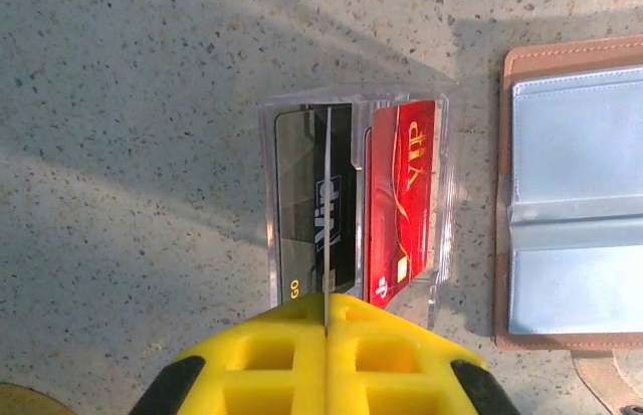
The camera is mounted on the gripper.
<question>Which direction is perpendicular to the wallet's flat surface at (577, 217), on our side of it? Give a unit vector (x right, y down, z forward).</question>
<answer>x=-0.11, y=0.35, z=-0.93</answer>
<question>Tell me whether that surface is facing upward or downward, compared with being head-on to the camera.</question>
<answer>downward</answer>
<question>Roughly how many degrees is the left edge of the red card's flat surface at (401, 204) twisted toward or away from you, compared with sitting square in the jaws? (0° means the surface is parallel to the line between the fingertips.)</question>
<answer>52° toward me</answer>
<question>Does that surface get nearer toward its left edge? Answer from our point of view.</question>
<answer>yes</answer>
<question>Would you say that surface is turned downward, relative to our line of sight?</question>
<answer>yes</answer>
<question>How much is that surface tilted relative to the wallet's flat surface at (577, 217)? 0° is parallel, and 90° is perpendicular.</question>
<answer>57°</answer>
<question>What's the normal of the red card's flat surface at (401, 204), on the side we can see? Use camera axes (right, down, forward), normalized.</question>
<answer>x=0.77, y=0.20, z=-0.60</answer>
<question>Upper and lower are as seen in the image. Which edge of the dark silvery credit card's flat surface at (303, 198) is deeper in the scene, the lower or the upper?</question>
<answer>the lower edge</answer>
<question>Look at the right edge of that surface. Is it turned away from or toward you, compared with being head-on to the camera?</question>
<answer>away from me</answer>
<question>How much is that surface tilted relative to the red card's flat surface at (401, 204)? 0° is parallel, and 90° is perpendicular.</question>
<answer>10°</answer>
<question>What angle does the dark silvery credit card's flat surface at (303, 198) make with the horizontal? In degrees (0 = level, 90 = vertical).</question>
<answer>46°</answer>
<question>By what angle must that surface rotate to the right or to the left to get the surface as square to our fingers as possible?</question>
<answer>turn it 43° to the left</answer>
